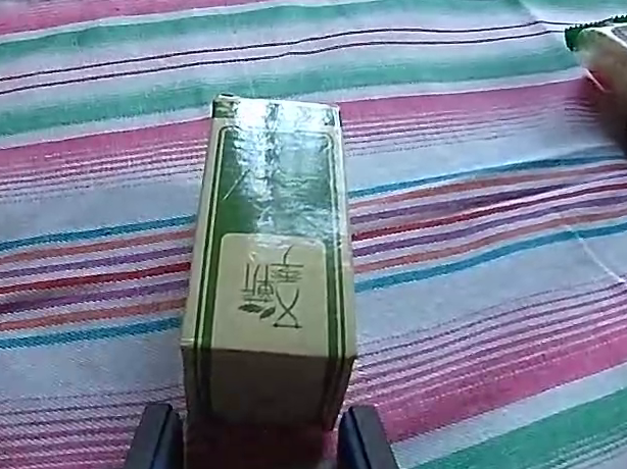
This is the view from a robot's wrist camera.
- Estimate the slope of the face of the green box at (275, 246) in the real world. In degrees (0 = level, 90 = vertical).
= 4 degrees
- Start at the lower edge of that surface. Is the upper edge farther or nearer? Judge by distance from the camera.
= farther
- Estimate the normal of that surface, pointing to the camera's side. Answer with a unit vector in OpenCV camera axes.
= [0.11, -0.59, -0.80]
